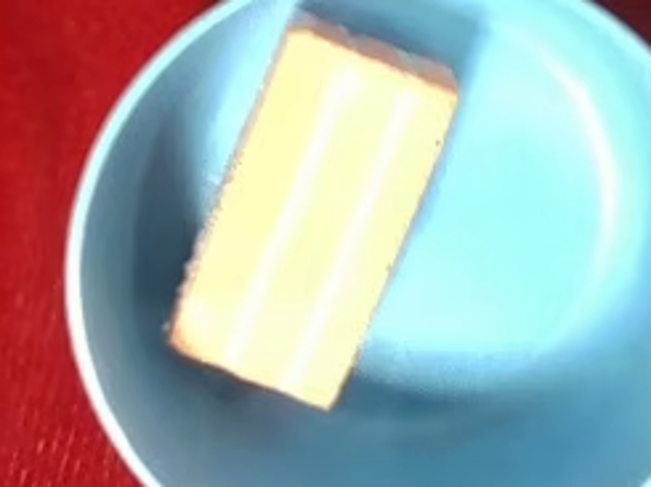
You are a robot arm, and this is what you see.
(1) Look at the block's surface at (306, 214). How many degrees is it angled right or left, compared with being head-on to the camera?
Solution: Left by 1°.
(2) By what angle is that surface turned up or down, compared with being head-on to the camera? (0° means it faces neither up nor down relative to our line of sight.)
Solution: Down by 14°.
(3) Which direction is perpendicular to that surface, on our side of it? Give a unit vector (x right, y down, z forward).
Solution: (0.00, 0.26, -0.96)
